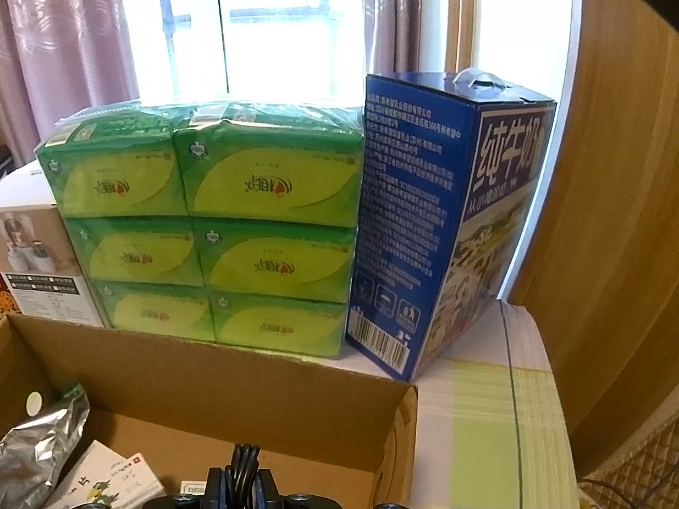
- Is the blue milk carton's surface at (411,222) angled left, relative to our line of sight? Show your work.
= Normal (right, down, forward): [-0.64, 0.39, -0.66]
Result: Yes.
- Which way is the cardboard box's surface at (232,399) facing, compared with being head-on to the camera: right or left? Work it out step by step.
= Normal (right, down, forward): [-0.12, 0.56, -0.82]
Result: Left.
